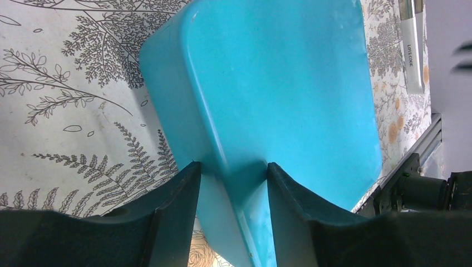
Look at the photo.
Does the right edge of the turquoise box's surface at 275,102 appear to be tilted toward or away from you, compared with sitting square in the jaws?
away from me

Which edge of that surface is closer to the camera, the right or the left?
the left edge

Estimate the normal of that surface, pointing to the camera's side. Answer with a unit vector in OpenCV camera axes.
(0.61, 0.02, -0.80)

